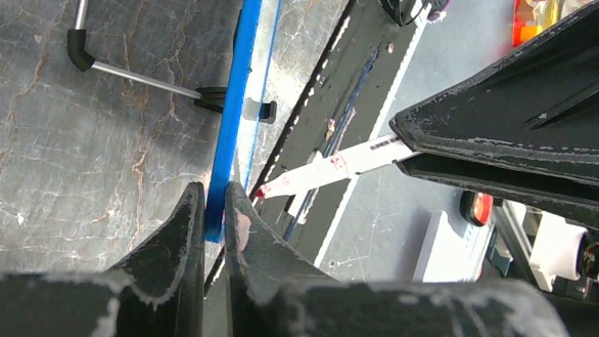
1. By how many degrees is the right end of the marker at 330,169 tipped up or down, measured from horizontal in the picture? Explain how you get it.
Ends: right 410,141; left 255,196
Result: up by 20 deg
